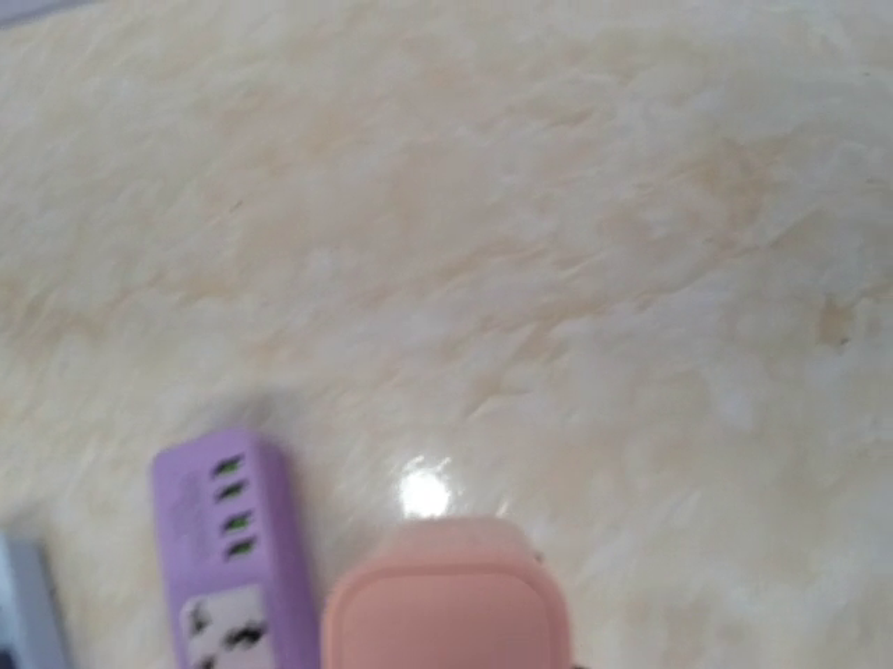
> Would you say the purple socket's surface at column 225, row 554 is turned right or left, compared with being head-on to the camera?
Left
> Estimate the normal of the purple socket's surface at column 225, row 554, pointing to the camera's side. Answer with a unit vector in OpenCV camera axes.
[-0.21, -0.31, -0.93]
